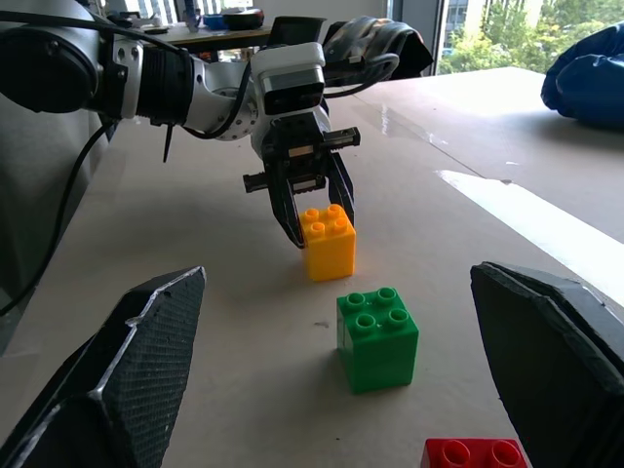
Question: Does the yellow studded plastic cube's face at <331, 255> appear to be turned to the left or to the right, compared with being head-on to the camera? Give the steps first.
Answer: Normal (right, down, forward): x=0.16, y=0.49, z=-0.85
Result: Right.

